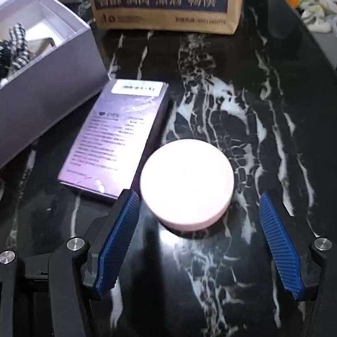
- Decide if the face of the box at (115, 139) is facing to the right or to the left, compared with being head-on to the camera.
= To the left
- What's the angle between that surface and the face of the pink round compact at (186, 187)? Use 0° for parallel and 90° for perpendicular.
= 2°
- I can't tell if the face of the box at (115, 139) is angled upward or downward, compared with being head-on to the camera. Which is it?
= Upward
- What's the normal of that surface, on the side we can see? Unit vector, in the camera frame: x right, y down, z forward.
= [-0.16, -0.44, -0.88]
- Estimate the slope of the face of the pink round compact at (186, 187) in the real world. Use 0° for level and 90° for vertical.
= 2°
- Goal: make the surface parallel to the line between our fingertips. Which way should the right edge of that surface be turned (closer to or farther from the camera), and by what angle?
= Turn it farther from the camera by 2°
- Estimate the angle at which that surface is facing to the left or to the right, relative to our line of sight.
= To the left by 5°
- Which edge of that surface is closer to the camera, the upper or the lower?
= The lower edge
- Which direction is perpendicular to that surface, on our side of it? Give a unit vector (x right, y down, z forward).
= [-0.14, -0.41, -0.90]
